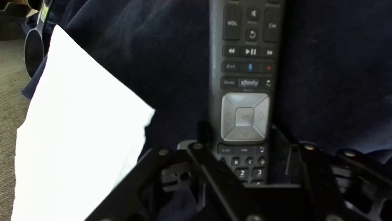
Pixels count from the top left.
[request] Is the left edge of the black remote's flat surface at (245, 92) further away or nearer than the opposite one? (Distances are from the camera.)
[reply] Nearer.
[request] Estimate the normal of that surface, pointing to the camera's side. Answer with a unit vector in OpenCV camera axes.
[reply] [0.10, 0.20, -0.97]
